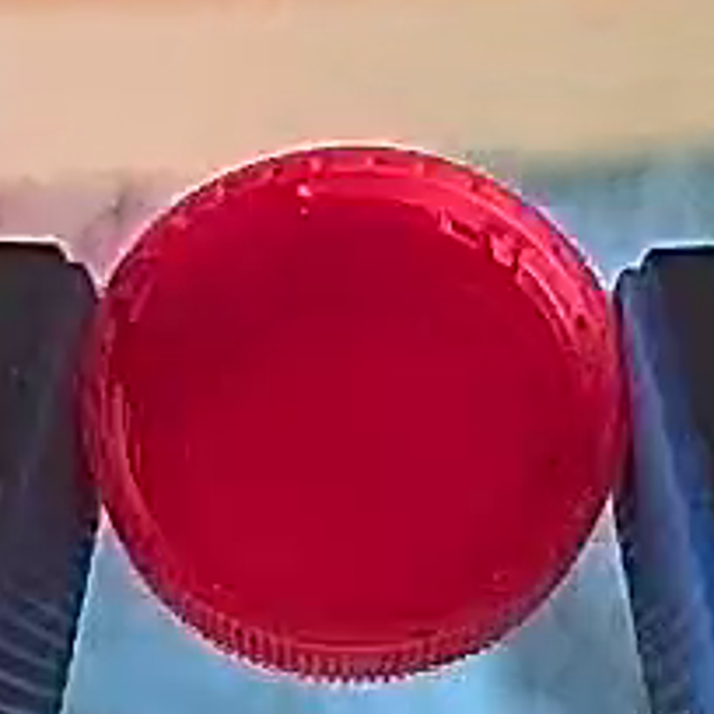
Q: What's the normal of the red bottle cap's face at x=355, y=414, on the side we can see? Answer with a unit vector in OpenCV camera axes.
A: (0.10, -0.10, -0.99)
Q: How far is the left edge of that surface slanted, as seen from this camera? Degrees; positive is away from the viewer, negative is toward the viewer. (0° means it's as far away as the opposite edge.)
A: -6
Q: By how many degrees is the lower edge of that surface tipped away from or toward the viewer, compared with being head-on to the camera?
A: toward by 4°
